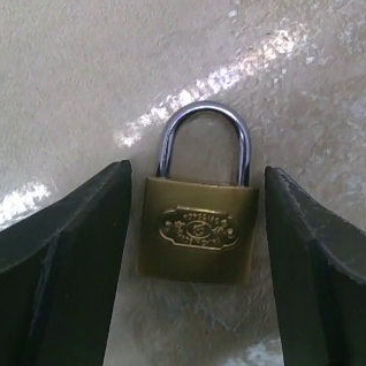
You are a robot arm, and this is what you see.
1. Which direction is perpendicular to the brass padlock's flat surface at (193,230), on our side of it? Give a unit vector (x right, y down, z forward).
(-0.02, 0.17, -0.99)
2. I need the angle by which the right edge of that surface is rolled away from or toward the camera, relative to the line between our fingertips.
3° away
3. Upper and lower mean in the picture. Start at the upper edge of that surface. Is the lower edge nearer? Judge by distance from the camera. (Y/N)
N
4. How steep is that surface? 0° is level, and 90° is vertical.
4°
